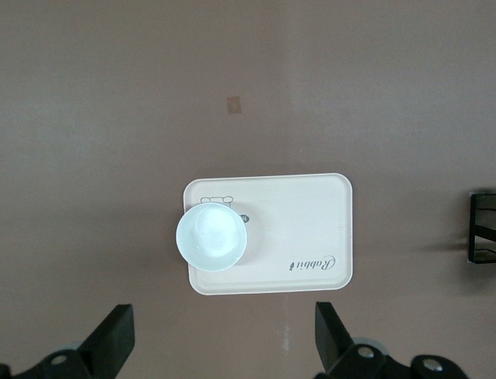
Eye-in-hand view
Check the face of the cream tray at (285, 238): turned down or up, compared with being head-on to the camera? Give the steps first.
Normal (right, down, forward): [0.00, 0.10, -0.99]
Result: down
